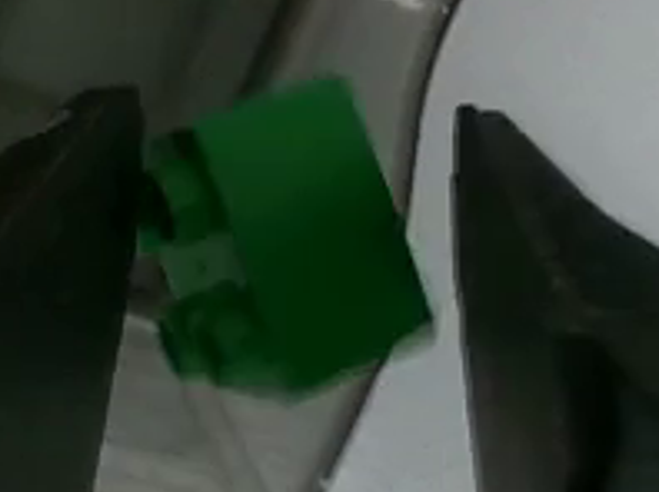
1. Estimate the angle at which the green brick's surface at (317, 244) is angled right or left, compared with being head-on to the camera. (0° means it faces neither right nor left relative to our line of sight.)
9 degrees right
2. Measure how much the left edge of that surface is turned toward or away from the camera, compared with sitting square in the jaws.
11 degrees toward
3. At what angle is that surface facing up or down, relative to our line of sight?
4 degrees up
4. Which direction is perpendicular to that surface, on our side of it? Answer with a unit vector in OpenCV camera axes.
(0.17, -0.08, -0.98)
